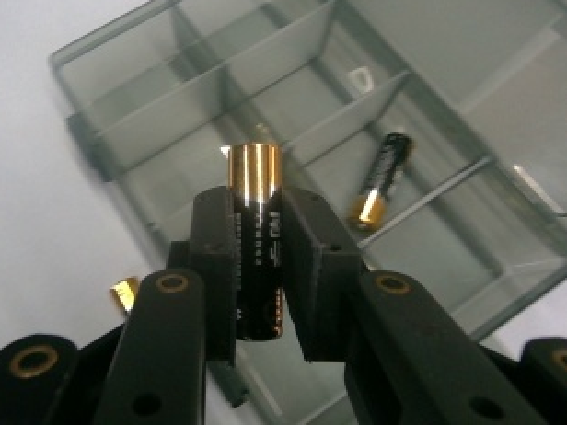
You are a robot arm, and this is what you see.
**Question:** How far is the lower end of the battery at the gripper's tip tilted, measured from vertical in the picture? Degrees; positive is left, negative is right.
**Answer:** -2

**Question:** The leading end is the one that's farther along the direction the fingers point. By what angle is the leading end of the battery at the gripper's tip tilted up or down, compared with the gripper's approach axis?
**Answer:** up by 60 deg

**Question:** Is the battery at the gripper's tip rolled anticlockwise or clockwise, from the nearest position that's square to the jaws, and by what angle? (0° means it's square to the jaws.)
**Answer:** anticlockwise by 1 deg

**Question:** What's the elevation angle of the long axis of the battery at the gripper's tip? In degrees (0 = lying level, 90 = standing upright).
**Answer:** 5 deg

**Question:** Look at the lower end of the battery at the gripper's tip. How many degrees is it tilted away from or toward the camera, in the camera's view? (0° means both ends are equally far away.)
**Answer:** toward by 7 deg

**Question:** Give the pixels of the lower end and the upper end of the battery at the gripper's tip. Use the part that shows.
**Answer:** (260, 339) and (254, 144)

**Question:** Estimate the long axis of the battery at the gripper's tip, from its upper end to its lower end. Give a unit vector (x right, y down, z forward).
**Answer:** [0.04, 0.98, -0.18]

